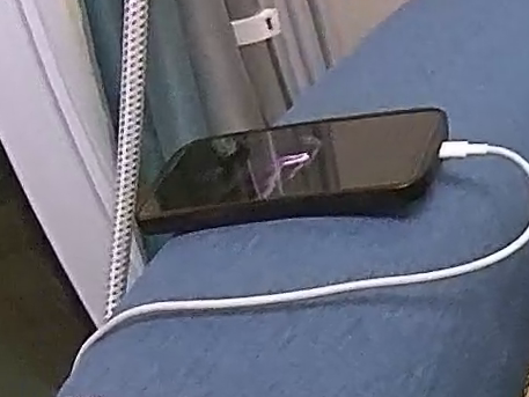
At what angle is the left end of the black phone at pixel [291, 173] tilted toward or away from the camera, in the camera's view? away by 22°
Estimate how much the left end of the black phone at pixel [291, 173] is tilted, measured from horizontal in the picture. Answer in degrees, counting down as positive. 9
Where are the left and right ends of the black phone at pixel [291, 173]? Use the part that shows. [134, 200] and [450, 153]
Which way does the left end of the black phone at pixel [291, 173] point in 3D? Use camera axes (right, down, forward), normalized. (-0.91, 0.10, 0.40)
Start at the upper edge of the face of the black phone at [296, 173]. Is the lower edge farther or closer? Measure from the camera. closer
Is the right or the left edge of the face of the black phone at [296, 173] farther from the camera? left
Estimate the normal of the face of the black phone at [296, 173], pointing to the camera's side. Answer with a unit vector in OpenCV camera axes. (-0.32, -0.80, -0.50)
